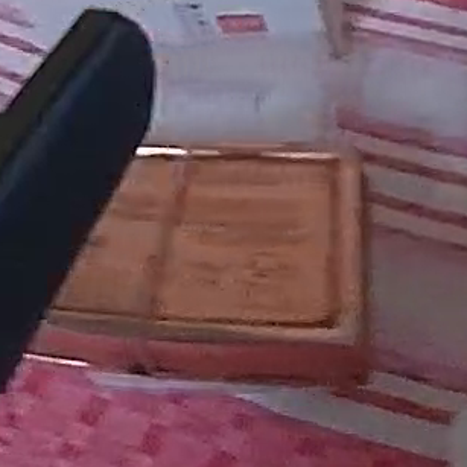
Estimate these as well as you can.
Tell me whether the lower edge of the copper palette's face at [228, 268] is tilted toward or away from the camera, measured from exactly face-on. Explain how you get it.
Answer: Normal (right, down, forward): x=-0.17, y=-0.52, z=-0.84
Result: Toward.
